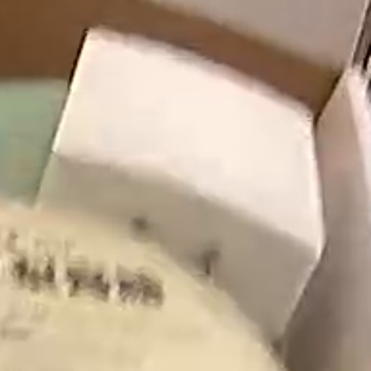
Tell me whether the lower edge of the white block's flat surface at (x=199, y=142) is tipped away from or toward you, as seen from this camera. toward me
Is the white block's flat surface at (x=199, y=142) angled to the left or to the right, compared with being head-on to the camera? to the right
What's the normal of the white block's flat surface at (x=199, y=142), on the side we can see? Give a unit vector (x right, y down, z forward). (0.33, -0.80, -0.50)
